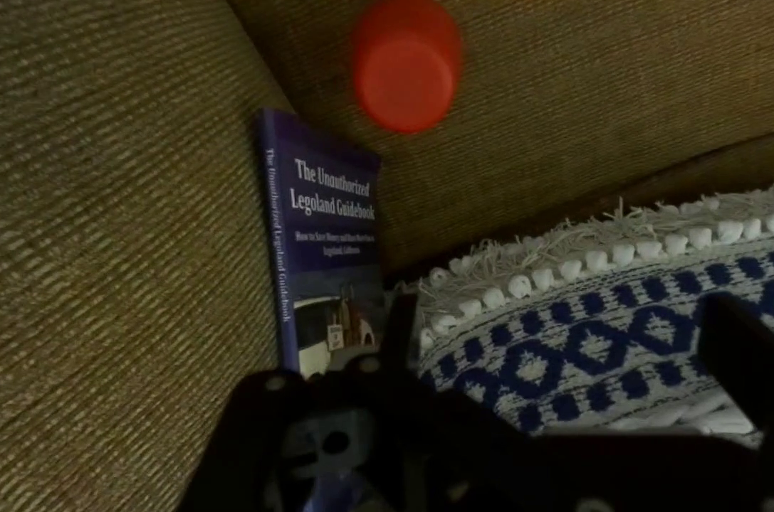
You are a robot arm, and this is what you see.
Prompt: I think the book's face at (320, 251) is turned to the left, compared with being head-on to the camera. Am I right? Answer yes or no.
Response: No.

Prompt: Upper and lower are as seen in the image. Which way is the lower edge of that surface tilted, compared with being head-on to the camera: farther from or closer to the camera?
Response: Closer.

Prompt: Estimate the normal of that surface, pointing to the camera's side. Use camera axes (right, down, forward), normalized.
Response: (0.95, -0.10, -0.29)

